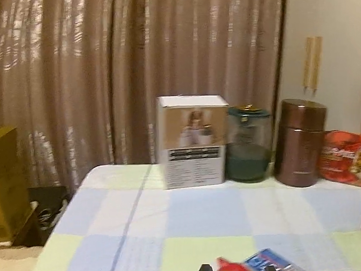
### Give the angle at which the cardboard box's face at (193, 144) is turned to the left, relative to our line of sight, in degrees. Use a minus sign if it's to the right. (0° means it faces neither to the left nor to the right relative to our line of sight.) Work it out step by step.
Normal (right, down, forward): (0.17, 0.27, -0.95)
Result: -13

